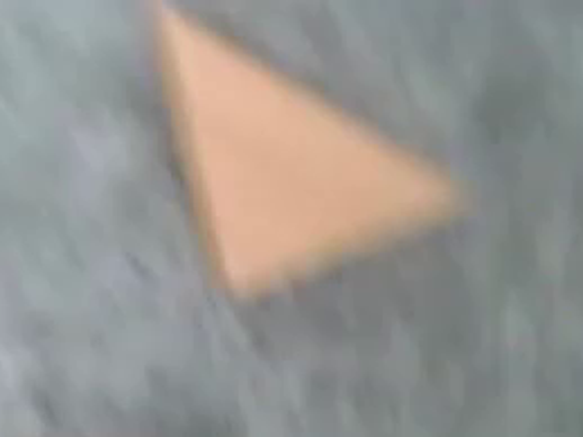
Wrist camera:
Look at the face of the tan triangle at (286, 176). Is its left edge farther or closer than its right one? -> closer
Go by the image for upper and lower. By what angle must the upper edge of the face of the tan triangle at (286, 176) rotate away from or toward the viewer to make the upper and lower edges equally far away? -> turn it away from the viewer by 2 degrees
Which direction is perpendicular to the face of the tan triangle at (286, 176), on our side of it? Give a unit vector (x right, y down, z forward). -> (0.39, 0.07, -0.92)
